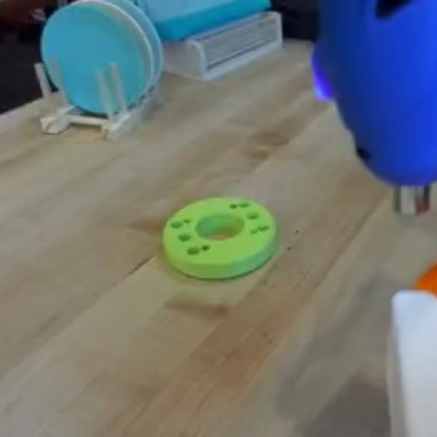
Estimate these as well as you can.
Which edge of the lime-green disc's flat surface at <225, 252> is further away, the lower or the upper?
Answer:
the upper edge
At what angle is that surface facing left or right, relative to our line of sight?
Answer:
9° left
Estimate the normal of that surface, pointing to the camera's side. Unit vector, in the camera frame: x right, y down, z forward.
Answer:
[-0.11, -0.80, -0.59]
